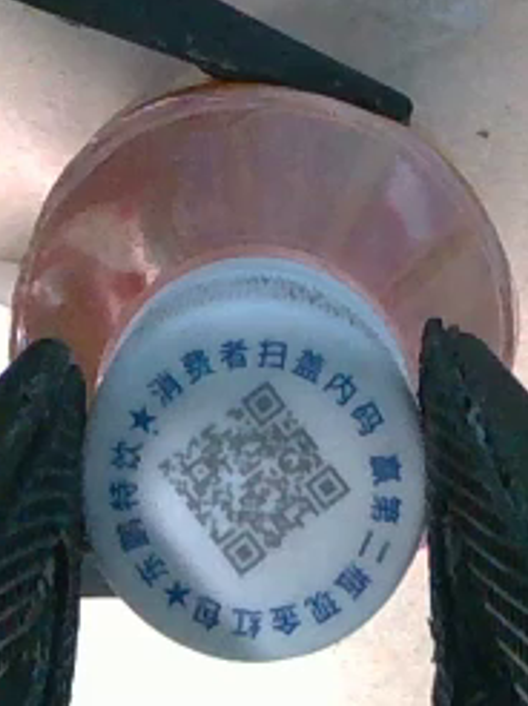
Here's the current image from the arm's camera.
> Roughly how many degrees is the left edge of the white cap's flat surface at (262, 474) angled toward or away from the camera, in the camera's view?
2 deg away from the camera
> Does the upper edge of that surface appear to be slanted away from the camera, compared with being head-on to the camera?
no
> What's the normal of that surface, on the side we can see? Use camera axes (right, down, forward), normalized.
(-0.03, 0.22, -0.98)
